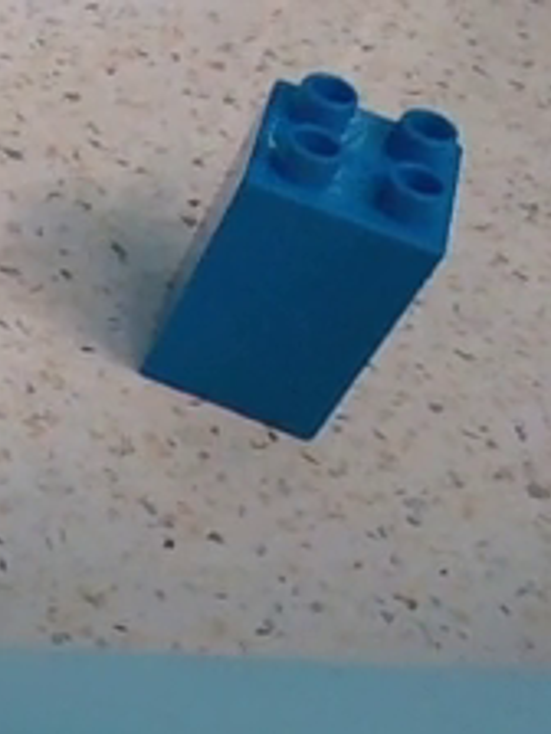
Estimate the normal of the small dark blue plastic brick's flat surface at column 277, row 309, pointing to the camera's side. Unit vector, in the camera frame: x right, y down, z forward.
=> (-0.12, 0.58, -0.81)
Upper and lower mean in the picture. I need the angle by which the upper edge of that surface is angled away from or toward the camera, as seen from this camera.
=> Toward the camera by 33 degrees
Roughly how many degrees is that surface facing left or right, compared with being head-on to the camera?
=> Left by 8 degrees
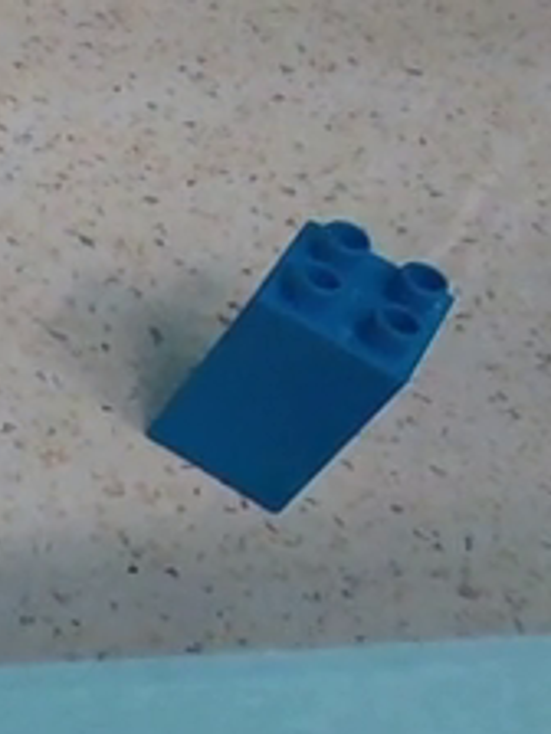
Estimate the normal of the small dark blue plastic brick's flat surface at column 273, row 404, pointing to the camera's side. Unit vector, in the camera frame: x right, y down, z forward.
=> (-0.25, 0.48, -0.84)
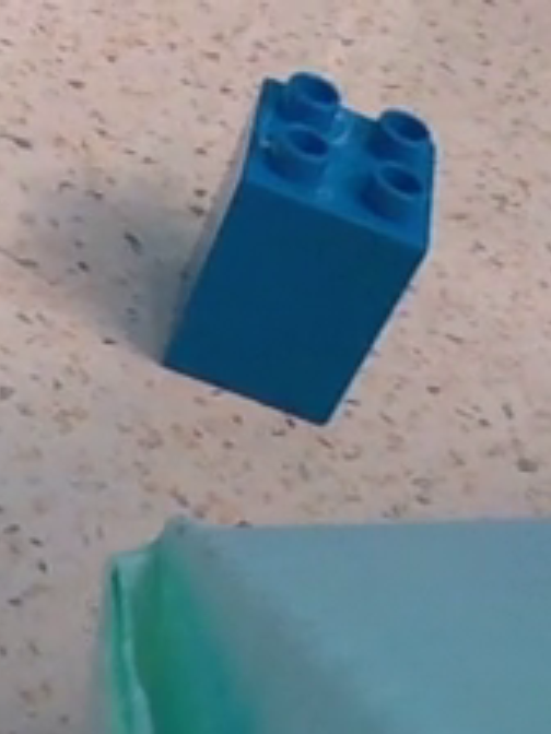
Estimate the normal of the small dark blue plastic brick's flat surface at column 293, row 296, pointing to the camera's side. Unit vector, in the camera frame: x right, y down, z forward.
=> (-0.10, 0.60, -0.79)
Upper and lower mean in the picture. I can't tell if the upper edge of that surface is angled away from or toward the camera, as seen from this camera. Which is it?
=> Toward the camera
